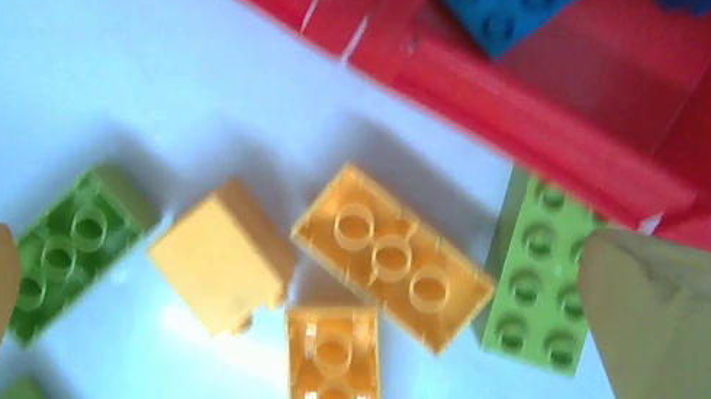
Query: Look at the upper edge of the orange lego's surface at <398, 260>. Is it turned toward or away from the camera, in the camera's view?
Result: Toward
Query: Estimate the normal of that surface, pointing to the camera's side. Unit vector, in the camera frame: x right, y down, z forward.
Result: x=0.00, y=0.20, z=-0.98
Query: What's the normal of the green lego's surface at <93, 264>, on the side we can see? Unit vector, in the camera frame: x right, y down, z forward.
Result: x=0.01, y=0.17, z=-0.98
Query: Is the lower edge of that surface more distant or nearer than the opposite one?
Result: More distant
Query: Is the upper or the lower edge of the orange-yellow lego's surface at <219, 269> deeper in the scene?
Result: Lower
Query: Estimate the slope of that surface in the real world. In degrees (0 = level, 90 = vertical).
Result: 1 degree
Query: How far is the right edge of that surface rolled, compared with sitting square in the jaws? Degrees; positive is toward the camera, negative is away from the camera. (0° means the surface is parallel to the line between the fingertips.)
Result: 6
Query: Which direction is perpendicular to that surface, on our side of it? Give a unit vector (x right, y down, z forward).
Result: x=0.00, y=0.23, z=-0.97
